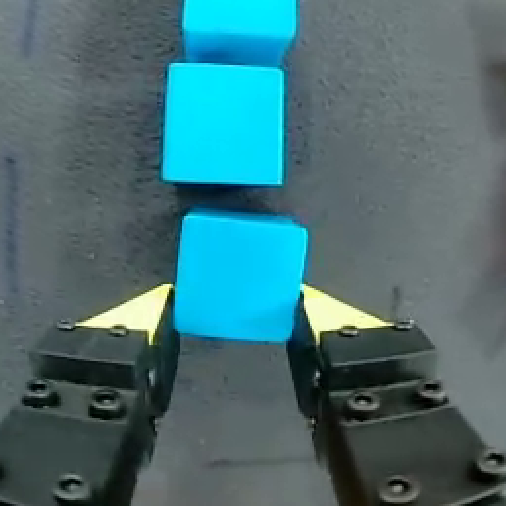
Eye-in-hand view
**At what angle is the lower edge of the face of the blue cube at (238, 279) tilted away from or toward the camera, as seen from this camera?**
Away by 15 degrees.

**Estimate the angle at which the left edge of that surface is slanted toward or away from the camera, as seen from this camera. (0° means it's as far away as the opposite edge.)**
Toward by 3 degrees.

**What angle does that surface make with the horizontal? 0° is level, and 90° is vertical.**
4 degrees.

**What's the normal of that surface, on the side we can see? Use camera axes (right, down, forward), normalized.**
x=0.08, y=0.20, z=-0.98

